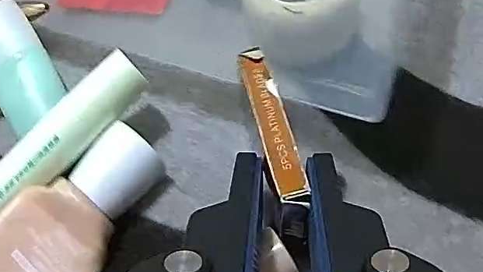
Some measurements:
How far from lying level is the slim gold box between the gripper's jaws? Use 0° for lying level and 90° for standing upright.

0°.

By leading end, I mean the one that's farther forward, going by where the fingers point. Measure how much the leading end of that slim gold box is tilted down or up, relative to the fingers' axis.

34° up.

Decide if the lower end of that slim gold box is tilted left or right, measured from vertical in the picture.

Right.

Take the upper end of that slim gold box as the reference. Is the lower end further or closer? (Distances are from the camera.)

Closer.

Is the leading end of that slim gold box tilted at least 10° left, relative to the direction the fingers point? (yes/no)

Yes.

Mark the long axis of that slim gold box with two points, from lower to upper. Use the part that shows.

column 297, row 203 and column 249, row 51

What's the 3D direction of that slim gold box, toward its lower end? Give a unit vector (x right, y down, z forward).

x=0.22, y=0.83, z=-0.51

